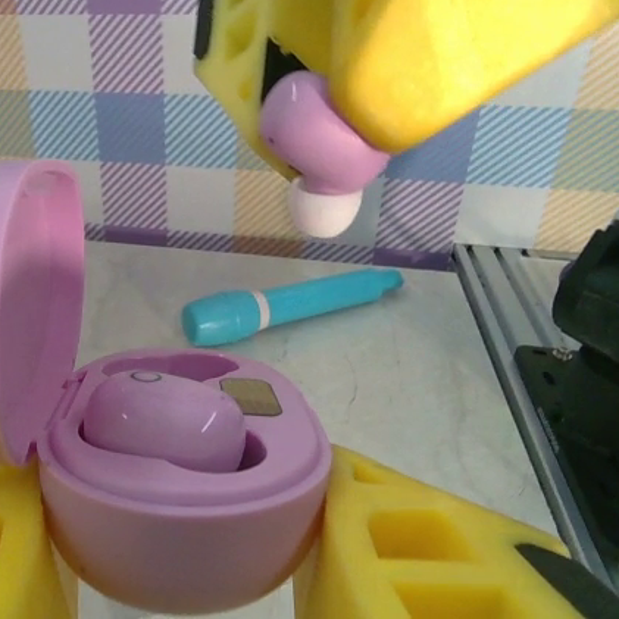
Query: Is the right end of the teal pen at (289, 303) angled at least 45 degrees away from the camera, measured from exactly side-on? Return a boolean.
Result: false
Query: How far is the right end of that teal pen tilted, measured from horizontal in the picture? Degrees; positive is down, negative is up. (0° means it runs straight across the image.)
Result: -13
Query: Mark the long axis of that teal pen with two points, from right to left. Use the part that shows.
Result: (402, 276) and (183, 329)
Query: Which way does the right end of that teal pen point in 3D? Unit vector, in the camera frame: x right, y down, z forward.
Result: (0.79, -0.20, 0.58)
